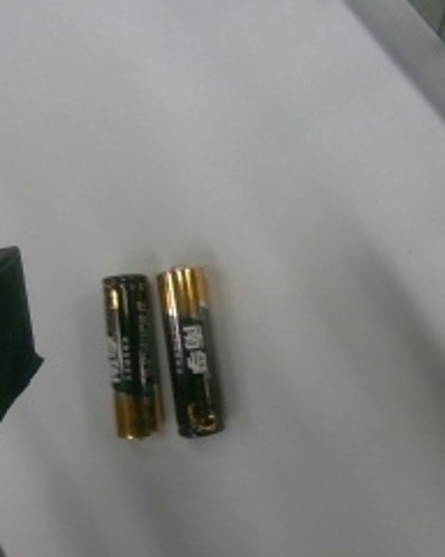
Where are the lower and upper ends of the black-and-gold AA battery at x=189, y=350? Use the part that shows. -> x=199, y=436 and x=180, y=267
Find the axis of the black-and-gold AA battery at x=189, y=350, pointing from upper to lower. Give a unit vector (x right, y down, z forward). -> [0.12, 0.99, -0.10]
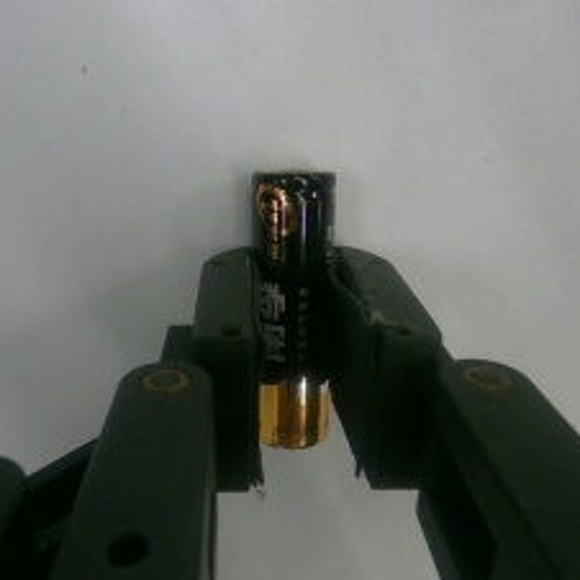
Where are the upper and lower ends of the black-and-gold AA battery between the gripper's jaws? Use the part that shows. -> x=292, y=172 and x=296, y=447
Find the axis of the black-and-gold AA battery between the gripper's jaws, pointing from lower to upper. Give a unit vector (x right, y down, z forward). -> [-0.02, -0.97, -0.24]
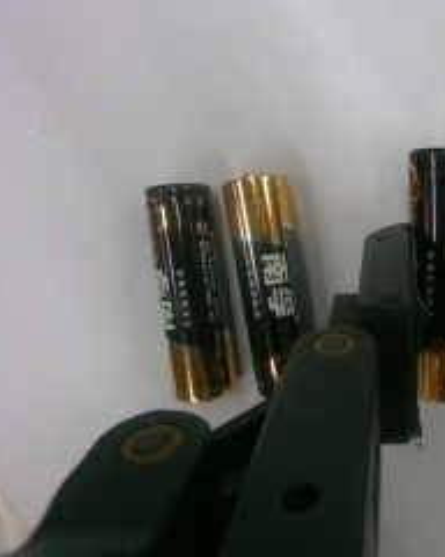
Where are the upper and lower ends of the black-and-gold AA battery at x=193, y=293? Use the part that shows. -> x=177, y=185 and x=209, y=399
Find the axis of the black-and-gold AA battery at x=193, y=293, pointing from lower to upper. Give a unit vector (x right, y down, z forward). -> [-0.13, -0.99, -0.08]
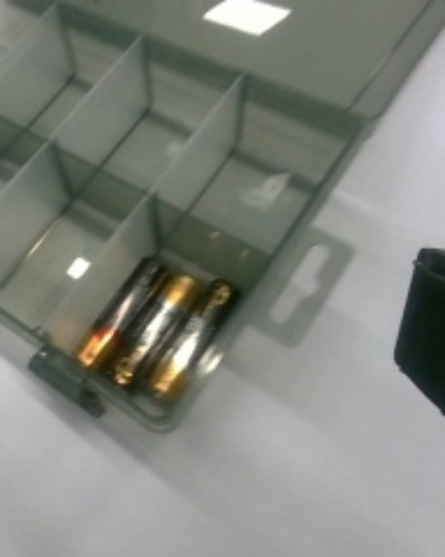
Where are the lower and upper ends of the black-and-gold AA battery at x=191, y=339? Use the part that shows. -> x=155, y=397 and x=228, y=282
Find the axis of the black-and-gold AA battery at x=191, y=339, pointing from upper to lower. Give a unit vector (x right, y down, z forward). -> [-0.49, 0.77, -0.41]
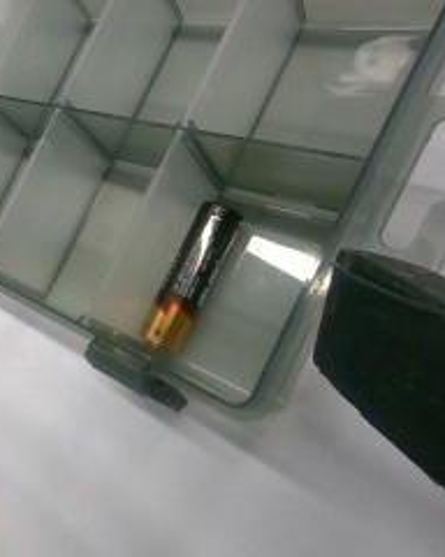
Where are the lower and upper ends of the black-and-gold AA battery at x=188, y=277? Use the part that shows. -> x=153, y=346 and x=225, y=206
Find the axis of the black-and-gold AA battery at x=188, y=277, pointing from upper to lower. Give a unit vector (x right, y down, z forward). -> [-0.43, 0.88, -0.18]
